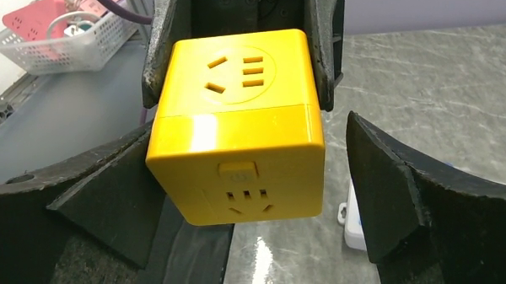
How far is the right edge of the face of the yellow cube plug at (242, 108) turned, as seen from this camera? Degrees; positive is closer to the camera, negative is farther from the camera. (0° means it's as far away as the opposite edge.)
11
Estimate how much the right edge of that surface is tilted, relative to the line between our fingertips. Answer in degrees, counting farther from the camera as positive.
-5
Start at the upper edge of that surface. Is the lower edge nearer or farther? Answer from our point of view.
Nearer
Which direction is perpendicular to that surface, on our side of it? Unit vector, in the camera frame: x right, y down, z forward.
[-0.14, -0.51, -0.85]
